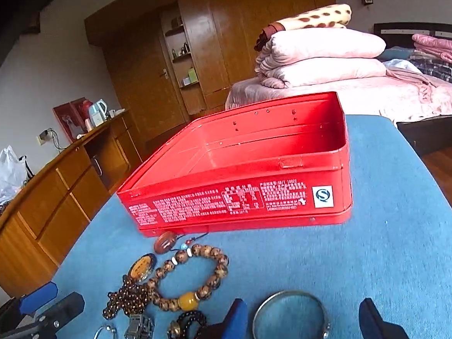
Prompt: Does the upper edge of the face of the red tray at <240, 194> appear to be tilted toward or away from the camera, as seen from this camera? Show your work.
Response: Normal (right, down, forward): (-0.34, 0.49, -0.80)
Result: toward the camera

